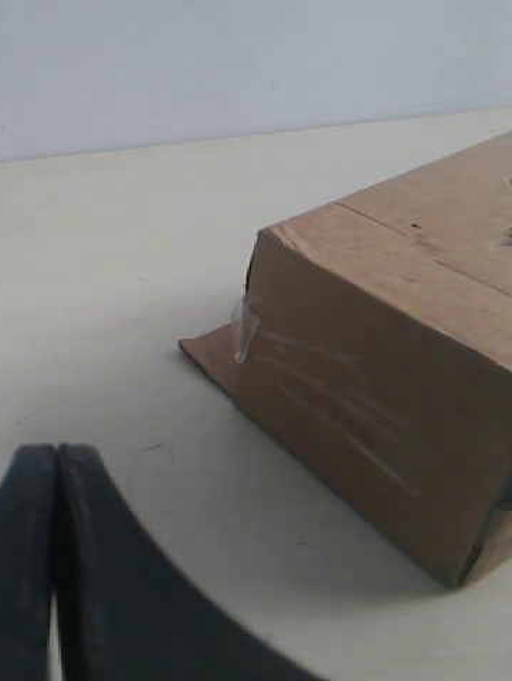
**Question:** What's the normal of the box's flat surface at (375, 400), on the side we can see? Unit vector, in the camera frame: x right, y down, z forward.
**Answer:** [-0.75, 0.32, -0.58]

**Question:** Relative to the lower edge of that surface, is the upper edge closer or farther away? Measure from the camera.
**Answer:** closer

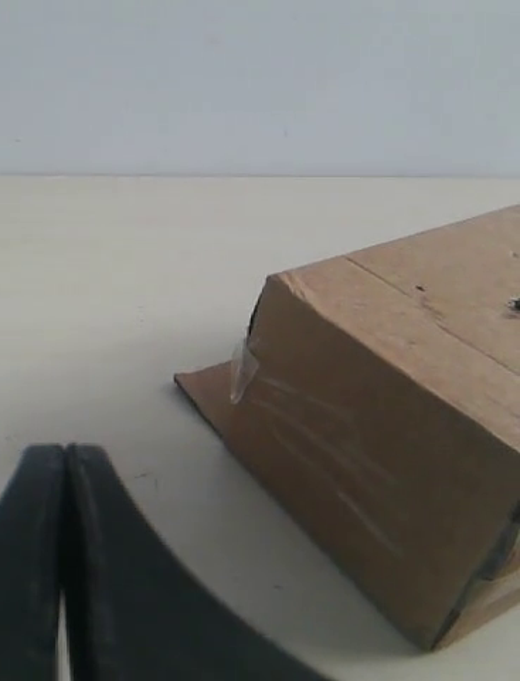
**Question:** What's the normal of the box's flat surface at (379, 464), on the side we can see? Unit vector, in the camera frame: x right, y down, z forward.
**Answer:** [-0.76, 0.22, -0.61]

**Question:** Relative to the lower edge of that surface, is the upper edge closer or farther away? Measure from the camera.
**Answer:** closer

